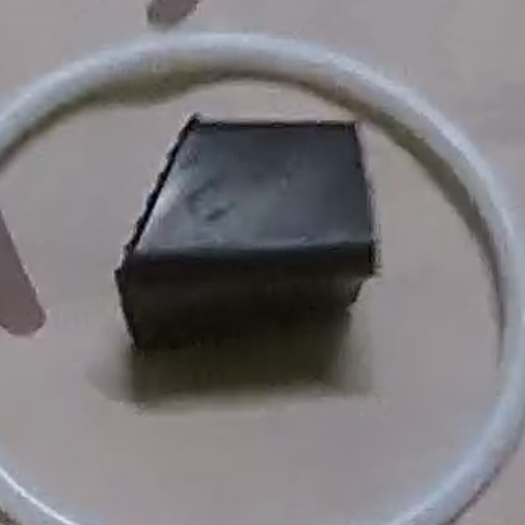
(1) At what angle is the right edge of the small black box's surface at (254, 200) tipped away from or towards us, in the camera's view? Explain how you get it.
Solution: Normal (right, down, forward): x=0.11, y=-0.45, z=-0.89
Result: Away by 7 deg
